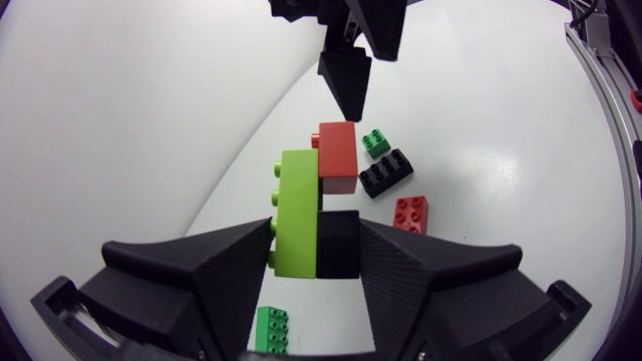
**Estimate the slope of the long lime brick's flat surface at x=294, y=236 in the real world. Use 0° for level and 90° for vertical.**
42 deg

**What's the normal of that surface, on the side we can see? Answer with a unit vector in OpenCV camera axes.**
x=0.02, y=-0.36, z=-0.93

